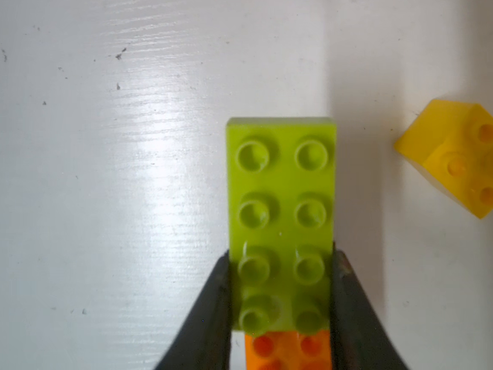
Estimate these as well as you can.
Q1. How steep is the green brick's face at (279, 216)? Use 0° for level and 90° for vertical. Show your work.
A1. Normal (right, down, forward): (-0.07, 0.34, -0.94)
Up: (-0.11, 0.31, -0.94)
Result: 3 deg.

